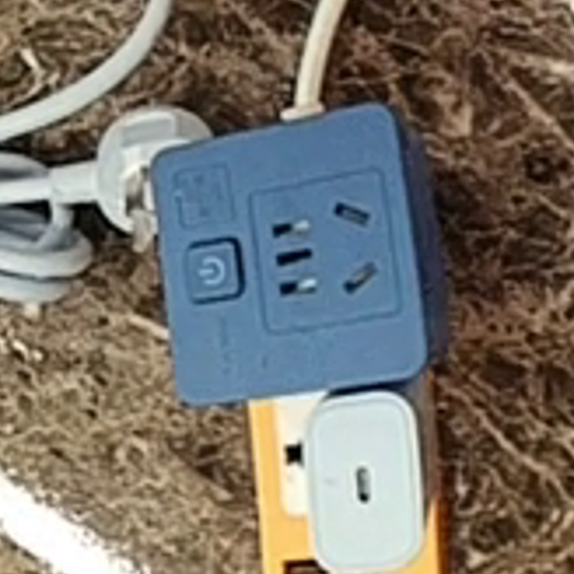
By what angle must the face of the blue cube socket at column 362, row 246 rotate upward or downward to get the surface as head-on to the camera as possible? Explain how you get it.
Normal (right, down, forward): x=-0.22, y=0.04, z=-0.97
Result: turn it upward by 1 degree
